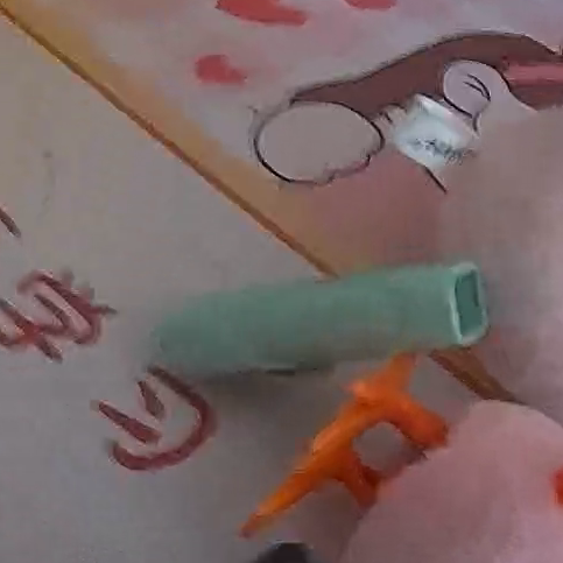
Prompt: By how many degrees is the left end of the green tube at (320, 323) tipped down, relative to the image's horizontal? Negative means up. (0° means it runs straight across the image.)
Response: 9

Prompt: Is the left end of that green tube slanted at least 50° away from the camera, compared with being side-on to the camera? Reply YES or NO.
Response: NO

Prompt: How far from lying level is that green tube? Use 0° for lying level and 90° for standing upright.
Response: 36°

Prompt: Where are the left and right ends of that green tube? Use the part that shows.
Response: (157, 348) and (485, 299)

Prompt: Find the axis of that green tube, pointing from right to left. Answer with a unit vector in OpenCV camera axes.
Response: x=-0.88, y=0.15, z=0.44

